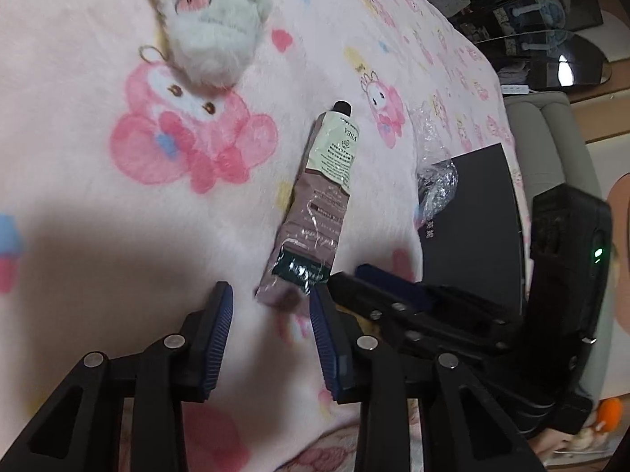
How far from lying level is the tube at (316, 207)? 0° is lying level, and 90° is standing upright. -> 1 deg
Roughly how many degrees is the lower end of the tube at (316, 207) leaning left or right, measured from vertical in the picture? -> left by 16 deg
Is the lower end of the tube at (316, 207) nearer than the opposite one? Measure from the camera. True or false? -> true
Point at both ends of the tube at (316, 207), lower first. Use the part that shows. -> (283, 312) and (344, 101)
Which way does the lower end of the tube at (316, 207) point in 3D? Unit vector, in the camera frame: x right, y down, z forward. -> (-0.26, 0.91, -0.33)
